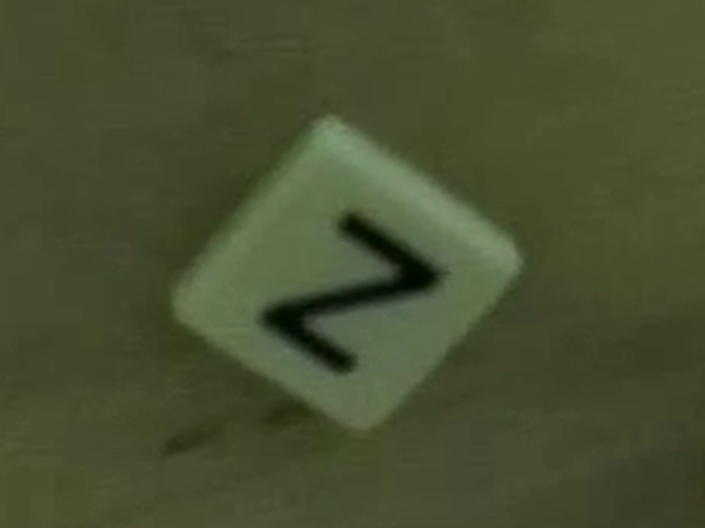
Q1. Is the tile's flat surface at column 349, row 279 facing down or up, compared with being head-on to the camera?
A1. down

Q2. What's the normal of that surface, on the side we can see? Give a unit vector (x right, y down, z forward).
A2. [0.07, 0.46, -0.88]

